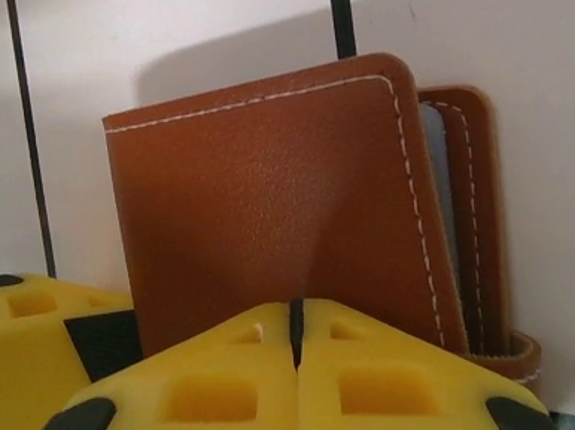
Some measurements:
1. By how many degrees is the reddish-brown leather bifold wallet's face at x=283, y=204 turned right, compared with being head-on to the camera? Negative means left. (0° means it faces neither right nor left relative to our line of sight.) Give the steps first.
Normal (right, down, forward): [-0.59, 0.26, -0.77]
Result: -37
